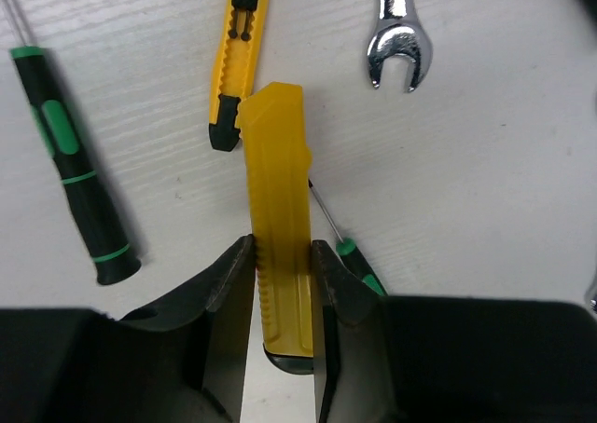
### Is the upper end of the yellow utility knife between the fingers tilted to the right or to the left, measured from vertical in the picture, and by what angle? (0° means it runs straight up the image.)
left by 4 degrees

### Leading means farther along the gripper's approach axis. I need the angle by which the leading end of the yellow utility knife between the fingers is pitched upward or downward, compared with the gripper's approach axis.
up by 59 degrees

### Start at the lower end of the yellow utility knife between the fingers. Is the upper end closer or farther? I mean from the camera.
closer

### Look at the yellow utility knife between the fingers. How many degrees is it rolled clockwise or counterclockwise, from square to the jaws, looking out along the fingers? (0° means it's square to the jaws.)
CCW by 3 degrees

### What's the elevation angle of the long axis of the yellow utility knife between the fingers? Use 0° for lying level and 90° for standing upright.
3 degrees

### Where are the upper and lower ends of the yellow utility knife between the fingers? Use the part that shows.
[272, 82] and [291, 374]

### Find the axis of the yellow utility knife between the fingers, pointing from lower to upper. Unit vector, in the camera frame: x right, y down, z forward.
(-0.04, -0.93, -0.36)

